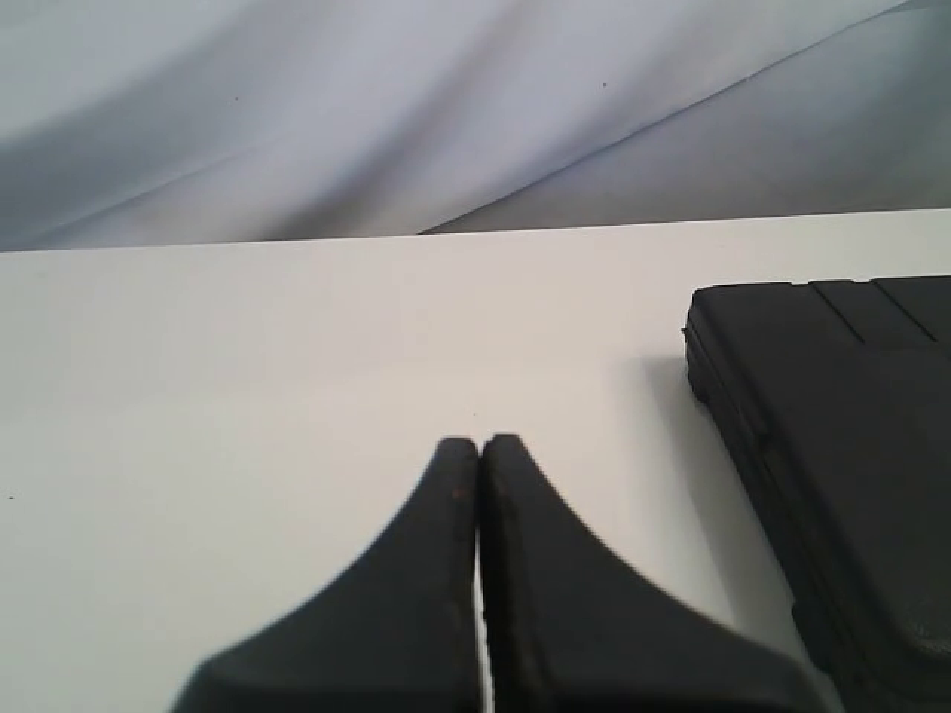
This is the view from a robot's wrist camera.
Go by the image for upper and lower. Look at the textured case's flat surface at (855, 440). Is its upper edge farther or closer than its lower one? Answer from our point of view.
farther

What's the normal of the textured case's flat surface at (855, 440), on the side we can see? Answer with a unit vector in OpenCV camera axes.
x=-0.05, y=-0.84, z=-0.54

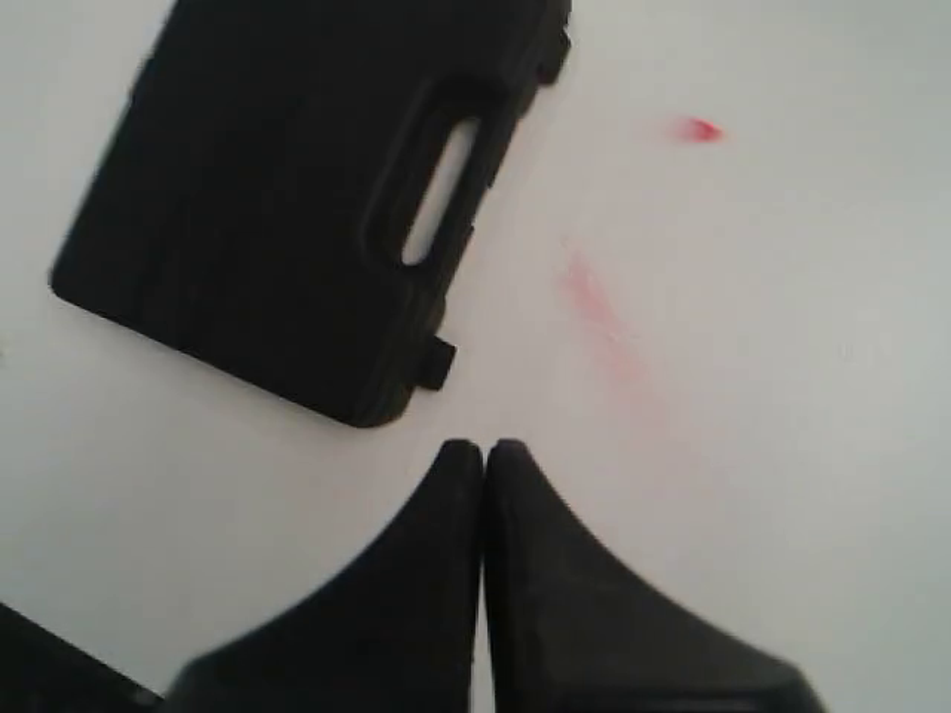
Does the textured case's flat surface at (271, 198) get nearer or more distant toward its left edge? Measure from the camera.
more distant

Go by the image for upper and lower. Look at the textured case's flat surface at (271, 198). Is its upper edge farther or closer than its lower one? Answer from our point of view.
farther

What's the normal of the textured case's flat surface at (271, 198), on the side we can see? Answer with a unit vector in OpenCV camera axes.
x=-0.26, y=-0.08, z=-0.96

